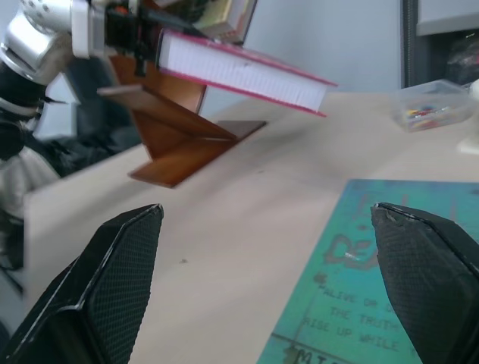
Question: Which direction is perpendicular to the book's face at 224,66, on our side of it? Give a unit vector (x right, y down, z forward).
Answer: x=-0.04, y=0.37, z=-0.93

